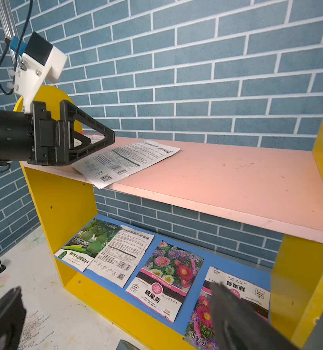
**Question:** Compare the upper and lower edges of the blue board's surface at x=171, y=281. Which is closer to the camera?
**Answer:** the lower edge

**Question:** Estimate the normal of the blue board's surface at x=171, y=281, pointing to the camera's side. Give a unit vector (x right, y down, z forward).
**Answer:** x=0.01, y=-0.89, z=-0.45

